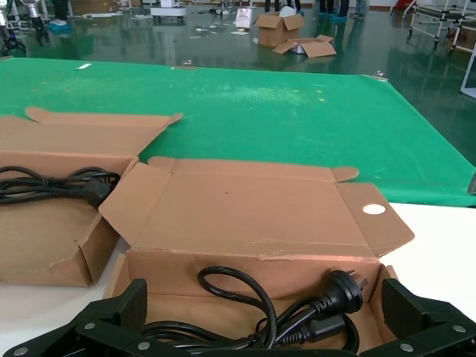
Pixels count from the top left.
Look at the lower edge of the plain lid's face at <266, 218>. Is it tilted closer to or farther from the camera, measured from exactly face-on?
Closer to the camera
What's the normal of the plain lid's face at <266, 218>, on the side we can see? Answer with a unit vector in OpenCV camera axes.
x=0.04, y=-0.89, z=-0.45
